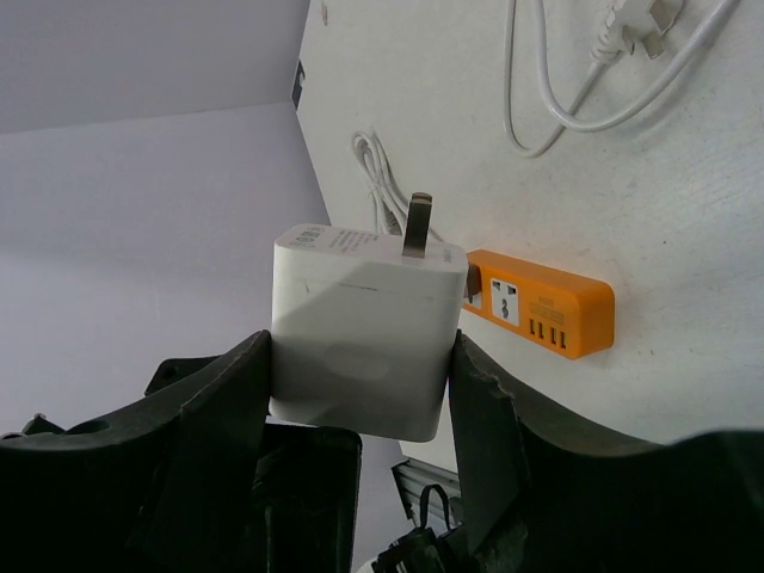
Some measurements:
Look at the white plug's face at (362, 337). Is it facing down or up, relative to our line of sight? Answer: Down
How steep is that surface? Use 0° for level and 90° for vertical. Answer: 59°
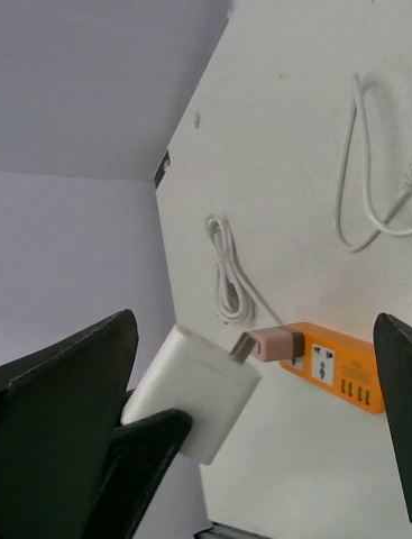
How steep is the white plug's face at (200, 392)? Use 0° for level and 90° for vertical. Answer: 71°
